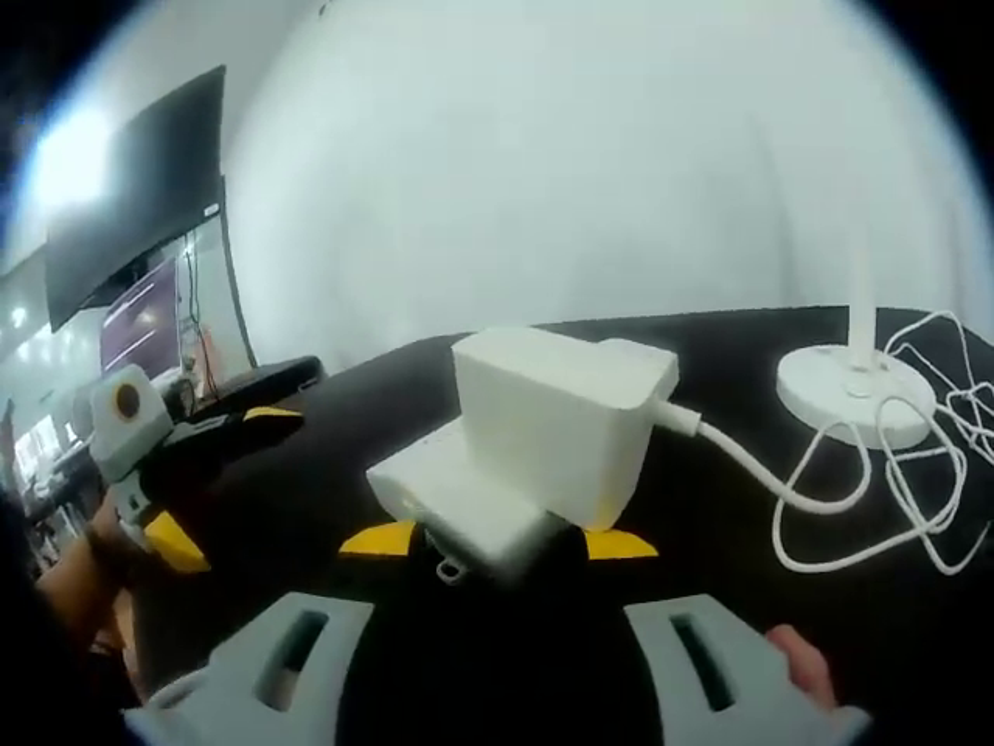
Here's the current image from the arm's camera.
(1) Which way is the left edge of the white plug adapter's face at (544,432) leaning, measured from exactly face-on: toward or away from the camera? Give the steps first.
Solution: Normal (right, down, forward): x=-0.65, y=0.39, z=-0.66
Result: Away
